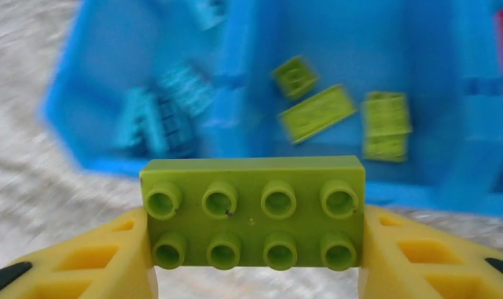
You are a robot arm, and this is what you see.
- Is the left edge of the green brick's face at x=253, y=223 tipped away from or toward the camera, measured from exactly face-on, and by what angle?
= 5° away
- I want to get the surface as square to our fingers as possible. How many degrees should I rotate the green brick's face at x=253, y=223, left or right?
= turn it 4° right
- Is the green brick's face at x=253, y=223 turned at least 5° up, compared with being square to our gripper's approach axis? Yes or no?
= yes
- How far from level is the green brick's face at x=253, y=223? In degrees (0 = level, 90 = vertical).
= 32°
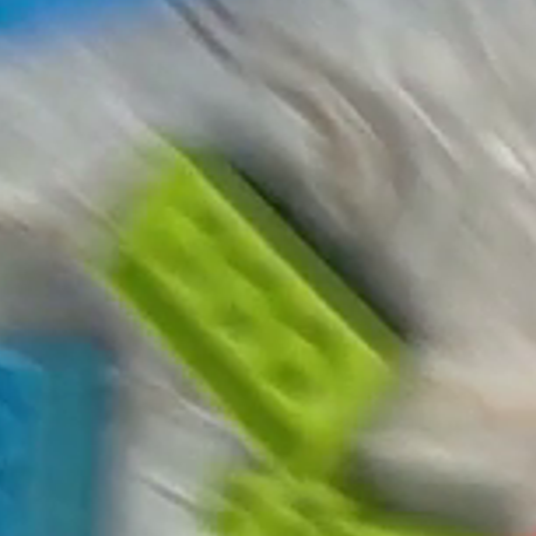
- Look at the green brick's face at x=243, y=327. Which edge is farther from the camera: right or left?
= left
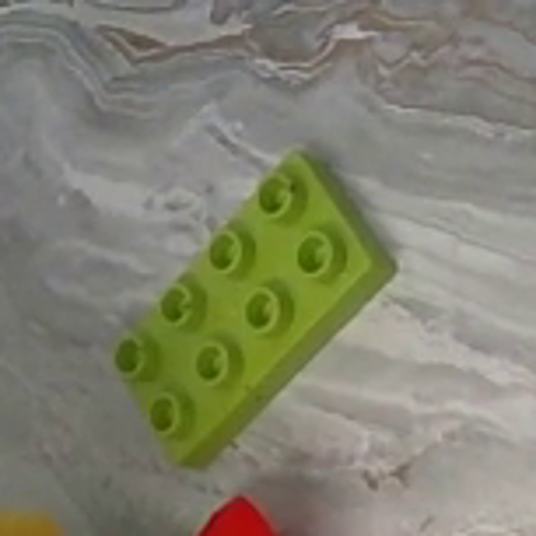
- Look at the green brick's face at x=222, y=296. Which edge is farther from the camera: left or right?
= left
